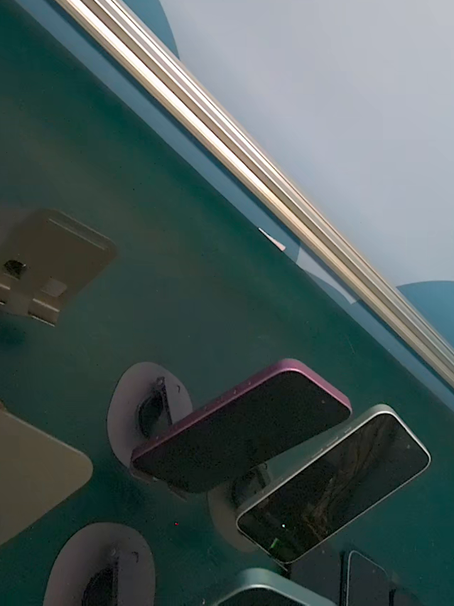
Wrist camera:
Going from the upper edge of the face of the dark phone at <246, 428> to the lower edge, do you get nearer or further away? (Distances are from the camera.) Further away.
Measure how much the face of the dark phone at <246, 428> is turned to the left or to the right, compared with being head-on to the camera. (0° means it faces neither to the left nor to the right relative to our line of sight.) Right by 2 degrees.
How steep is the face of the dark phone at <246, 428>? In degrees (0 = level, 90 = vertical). 75 degrees.
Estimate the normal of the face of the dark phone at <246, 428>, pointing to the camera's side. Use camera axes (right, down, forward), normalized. [-0.01, 0.70, -0.72]
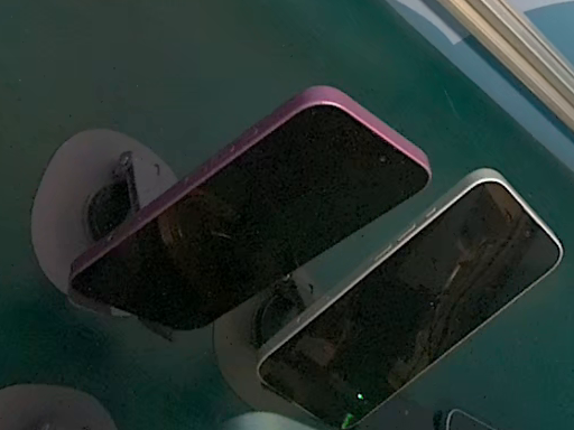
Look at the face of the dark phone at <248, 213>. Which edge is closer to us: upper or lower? Upper.
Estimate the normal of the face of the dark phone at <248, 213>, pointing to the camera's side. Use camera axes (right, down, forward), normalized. [0.04, 0.81, -0.59]
